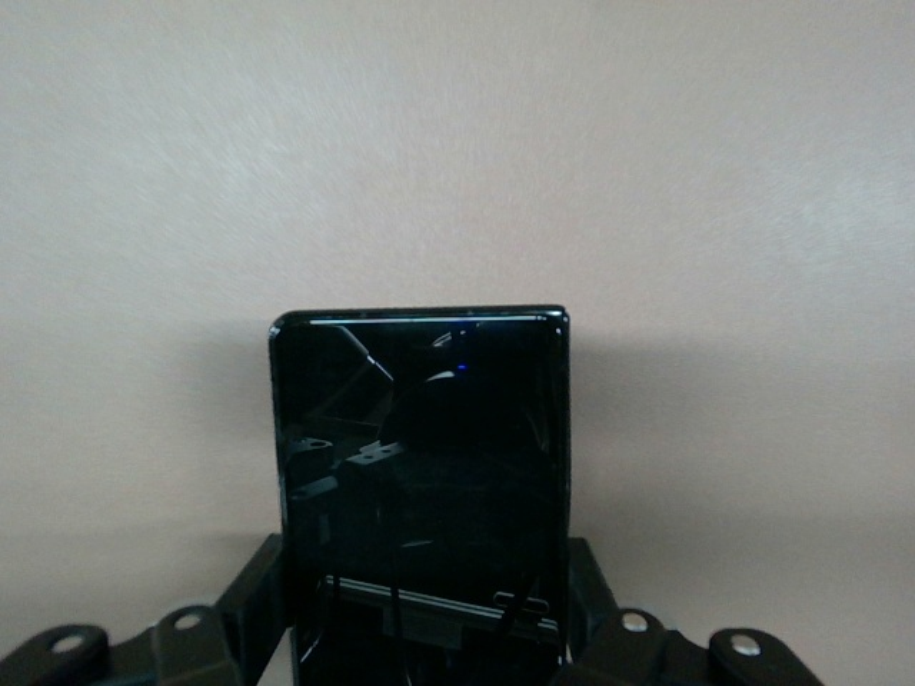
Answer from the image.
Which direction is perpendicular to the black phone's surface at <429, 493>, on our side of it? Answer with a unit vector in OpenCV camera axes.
(-0.08, 0.10, -0.99)

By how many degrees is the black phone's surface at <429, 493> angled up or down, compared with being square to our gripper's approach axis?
down by 1°

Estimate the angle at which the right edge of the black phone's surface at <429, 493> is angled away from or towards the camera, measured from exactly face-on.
towards by 8°

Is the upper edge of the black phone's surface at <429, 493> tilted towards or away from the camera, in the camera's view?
towards

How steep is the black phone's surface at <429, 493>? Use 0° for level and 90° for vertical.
11°

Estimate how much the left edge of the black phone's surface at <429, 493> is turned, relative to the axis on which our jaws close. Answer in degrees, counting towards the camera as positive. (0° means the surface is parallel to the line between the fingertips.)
-4

